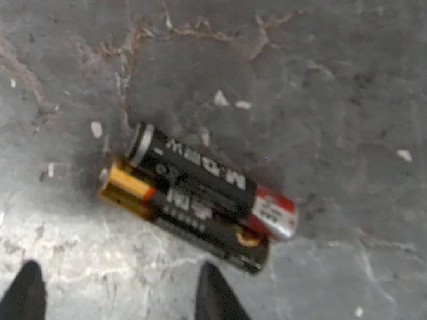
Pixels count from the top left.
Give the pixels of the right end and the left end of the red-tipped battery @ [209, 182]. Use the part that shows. [297, 226] and [130, 143]
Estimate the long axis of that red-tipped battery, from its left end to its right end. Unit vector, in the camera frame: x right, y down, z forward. x=0.88, y=0.39, z=0.26
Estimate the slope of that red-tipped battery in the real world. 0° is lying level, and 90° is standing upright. 4 degrees
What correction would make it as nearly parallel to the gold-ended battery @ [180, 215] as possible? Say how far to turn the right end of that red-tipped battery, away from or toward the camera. turn it away from the camera by 3 degrees
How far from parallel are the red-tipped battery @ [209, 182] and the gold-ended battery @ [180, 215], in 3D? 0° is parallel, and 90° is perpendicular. 3 degrees
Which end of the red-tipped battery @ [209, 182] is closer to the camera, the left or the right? left
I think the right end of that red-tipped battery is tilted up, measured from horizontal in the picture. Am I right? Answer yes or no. no
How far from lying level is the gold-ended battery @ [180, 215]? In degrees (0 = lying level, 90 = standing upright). 1 degree
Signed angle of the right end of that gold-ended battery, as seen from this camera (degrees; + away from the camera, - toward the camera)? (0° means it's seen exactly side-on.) 17
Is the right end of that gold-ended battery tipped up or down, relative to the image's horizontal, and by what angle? down by 26 degrees
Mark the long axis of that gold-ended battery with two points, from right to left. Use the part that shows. [267, 258] and [101, 176]
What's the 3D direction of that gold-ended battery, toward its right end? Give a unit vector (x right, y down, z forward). x=0.87, y=0.38, z=0.31
